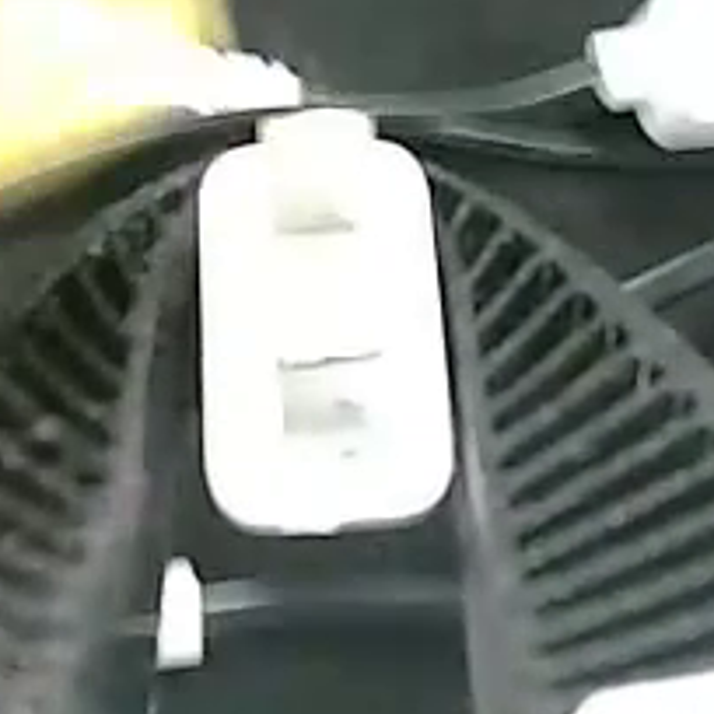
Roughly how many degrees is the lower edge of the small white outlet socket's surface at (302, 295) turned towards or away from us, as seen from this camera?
11° towards.

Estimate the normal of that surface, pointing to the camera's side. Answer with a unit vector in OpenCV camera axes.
(0.02, -0.15, -0.99)

